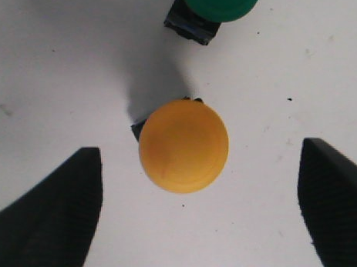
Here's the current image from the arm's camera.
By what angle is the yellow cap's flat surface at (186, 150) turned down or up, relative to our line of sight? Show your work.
Normal (right, down, forward): [0.14, 0.19, -0.97]
Result: 14° down
